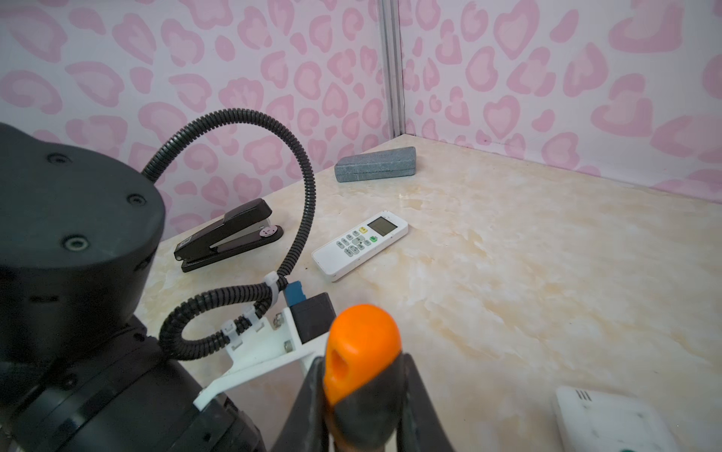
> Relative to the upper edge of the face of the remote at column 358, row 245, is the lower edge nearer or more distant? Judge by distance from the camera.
nearer
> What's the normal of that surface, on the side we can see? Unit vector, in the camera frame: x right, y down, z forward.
(-0.14, -0.79, -0.59)
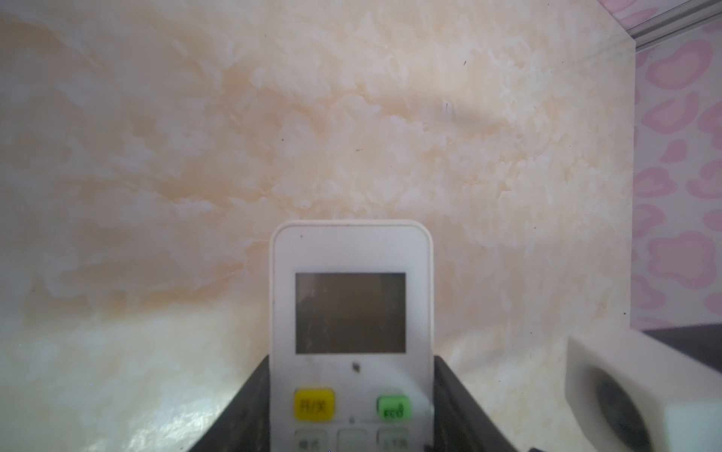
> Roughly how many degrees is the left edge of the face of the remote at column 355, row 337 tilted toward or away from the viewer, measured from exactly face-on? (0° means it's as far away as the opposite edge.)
toward by 3 degrees
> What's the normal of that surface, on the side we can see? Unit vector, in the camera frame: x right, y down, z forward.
(0.07, -0.05, -1.00)
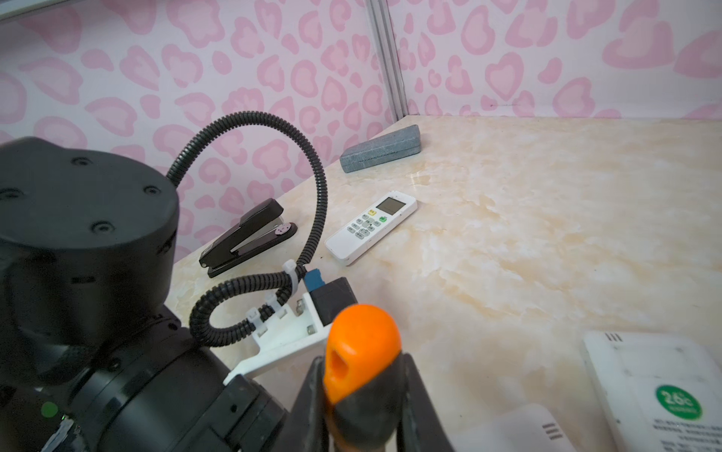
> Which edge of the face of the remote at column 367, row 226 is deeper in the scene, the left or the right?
left
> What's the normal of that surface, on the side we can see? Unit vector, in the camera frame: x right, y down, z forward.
(-0.30, -0.76, -0.57)
